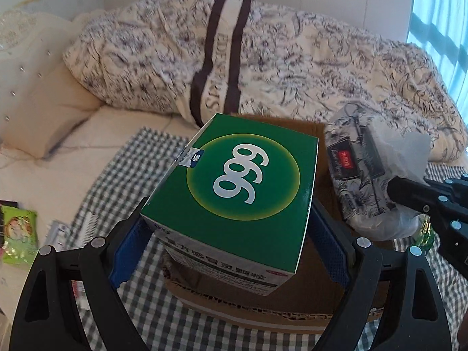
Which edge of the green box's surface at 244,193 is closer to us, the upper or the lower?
The lower edge.

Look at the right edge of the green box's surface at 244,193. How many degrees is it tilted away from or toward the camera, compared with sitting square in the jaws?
Toward the camera by 1°.

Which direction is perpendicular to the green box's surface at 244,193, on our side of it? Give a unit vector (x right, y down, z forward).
(0.02, -0.64, -0.77)

